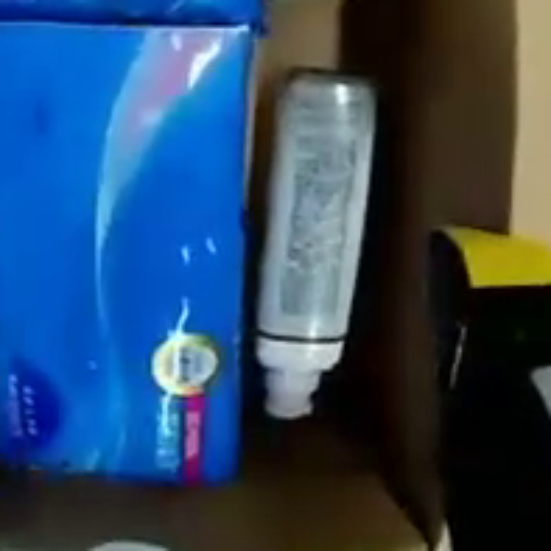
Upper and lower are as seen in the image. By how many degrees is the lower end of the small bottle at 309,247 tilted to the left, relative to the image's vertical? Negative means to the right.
7

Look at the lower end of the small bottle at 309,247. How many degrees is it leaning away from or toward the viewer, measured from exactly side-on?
Away from the viewer by 19°.

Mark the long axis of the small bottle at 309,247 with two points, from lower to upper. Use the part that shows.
284,419 and 325,72

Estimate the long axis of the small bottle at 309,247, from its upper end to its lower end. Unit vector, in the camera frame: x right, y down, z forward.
x=-0.09, y=0.94, z=0.34

